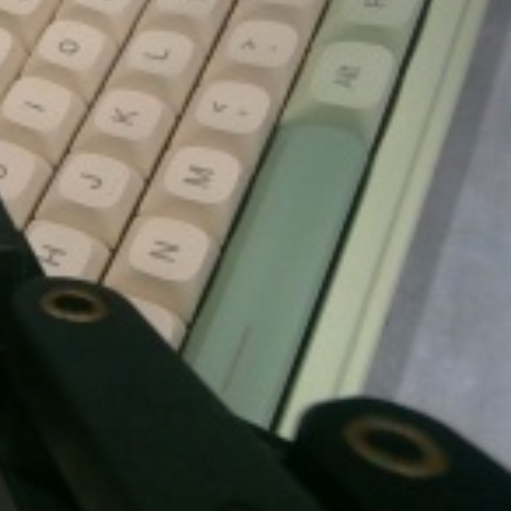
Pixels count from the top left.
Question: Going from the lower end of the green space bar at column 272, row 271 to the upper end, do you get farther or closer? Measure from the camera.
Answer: Farther

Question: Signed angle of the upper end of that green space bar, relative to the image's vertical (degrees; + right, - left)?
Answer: 22

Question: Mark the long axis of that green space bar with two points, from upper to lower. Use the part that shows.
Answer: column 329, row 127 and column 218, row 407

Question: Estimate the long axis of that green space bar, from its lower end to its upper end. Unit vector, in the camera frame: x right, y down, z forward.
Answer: x=0.29, y=-0.79, z=0.54

